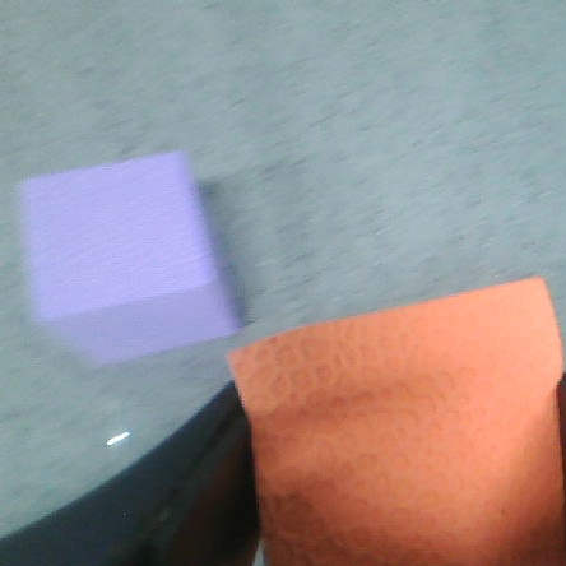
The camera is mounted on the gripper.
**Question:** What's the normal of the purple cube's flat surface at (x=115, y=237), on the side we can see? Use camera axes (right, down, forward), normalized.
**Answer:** x=-0.11, y=-0.41, z=-0.91

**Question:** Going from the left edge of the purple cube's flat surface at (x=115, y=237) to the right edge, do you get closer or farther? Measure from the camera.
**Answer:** Closer.

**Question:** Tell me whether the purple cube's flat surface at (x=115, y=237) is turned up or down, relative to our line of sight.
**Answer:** Up.

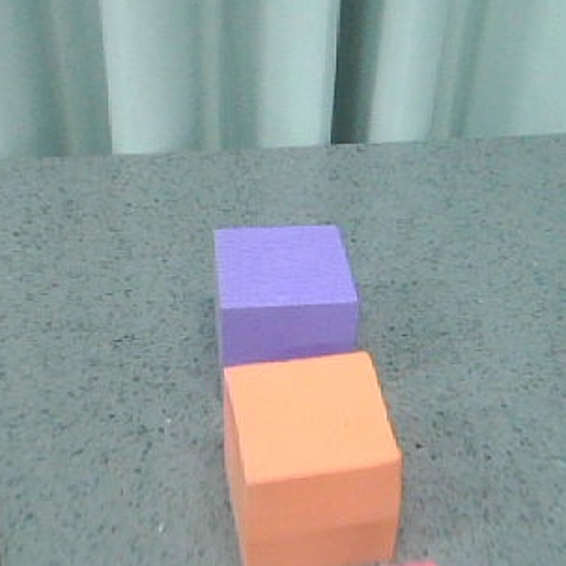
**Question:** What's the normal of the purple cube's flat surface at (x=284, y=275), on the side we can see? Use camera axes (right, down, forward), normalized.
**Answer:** x=0.03, y=-0.78, z=-0.62

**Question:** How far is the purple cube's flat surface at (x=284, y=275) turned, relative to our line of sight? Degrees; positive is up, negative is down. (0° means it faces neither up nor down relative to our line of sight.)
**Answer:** 52

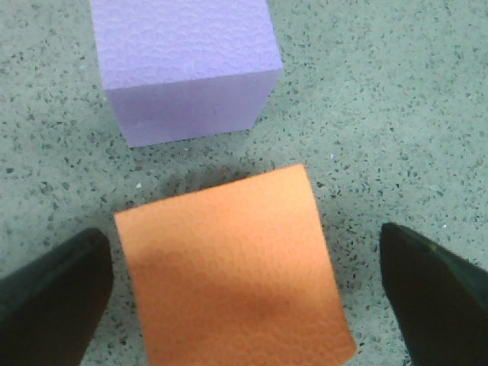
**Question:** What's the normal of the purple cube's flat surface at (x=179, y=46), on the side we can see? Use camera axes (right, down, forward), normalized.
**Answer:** x=0.15, y=-0.22, z=-0.96

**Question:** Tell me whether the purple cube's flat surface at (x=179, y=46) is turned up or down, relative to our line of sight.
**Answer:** Up.

